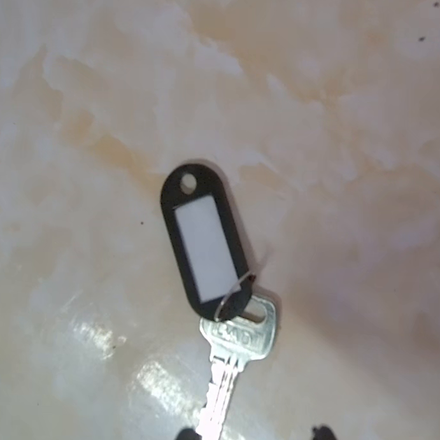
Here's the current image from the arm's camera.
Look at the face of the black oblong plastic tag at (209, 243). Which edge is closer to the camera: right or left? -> Right.
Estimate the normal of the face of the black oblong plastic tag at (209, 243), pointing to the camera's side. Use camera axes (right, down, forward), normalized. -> (-0.30, 0.04, -0.95)
